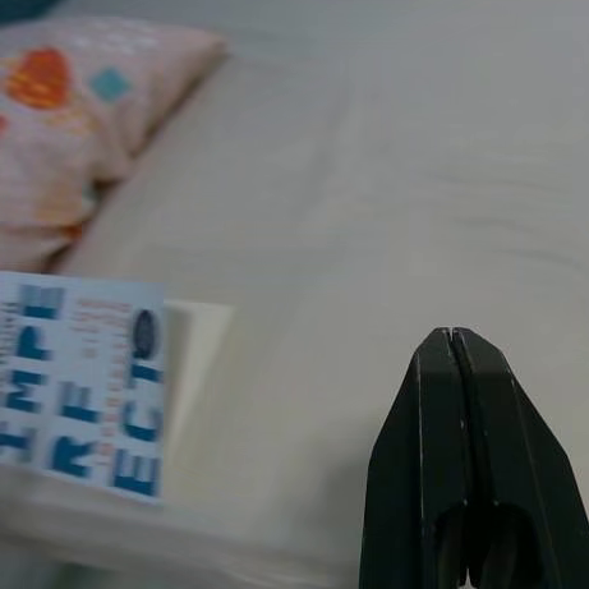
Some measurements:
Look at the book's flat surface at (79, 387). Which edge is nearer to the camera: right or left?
Right
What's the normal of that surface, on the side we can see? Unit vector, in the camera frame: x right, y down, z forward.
(-0.52, -0.11, -0.85)
